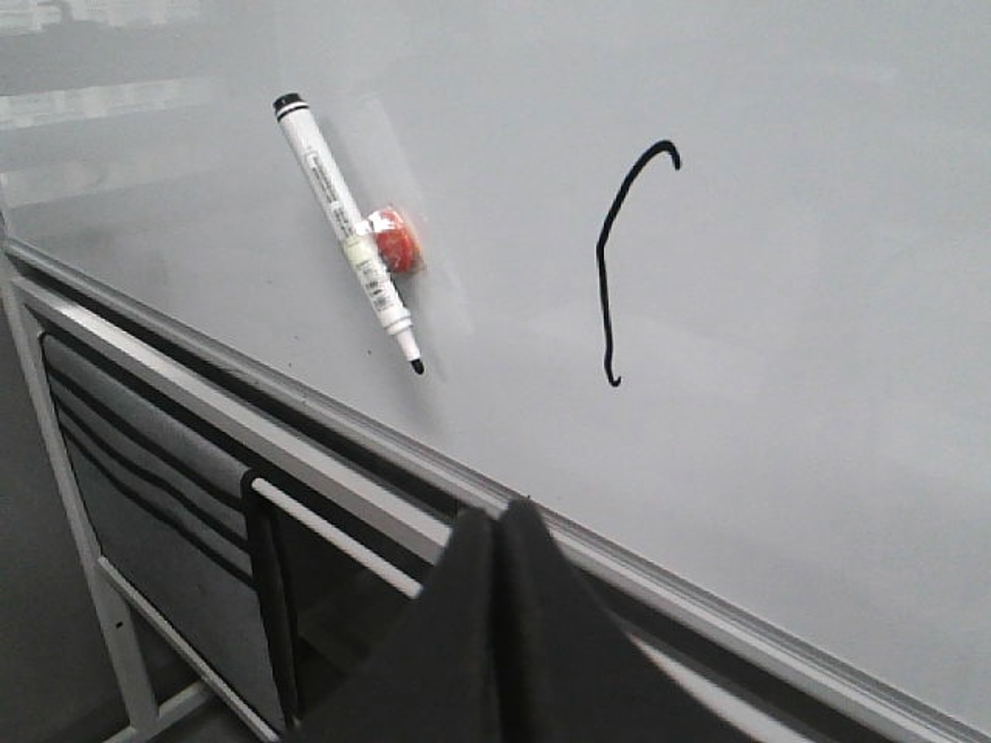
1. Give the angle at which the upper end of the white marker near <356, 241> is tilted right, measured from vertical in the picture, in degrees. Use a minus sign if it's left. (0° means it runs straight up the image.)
-27
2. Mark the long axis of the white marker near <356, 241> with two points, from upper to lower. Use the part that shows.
<282, 96> and <422, 373>
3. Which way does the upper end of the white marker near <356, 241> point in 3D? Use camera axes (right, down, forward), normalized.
(-0.45, -0.89, -0.02)
